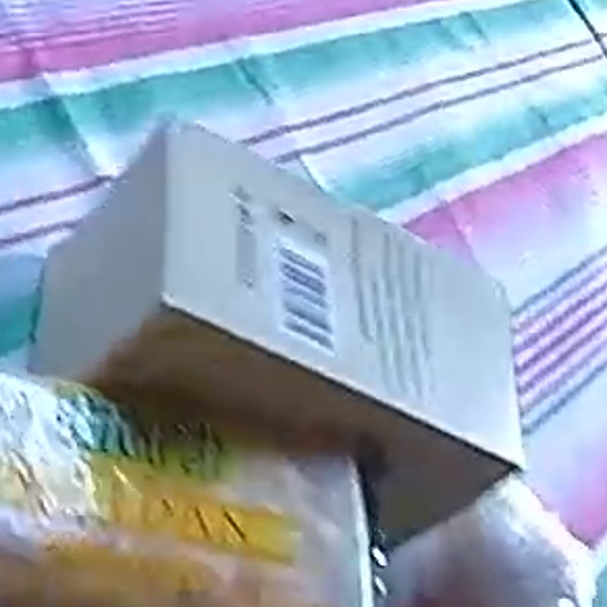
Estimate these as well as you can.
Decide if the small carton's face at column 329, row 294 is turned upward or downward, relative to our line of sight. Upward
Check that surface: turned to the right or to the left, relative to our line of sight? To the right
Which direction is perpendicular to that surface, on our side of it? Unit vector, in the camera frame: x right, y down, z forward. x=0.62, y=-0.53, z=-0.58
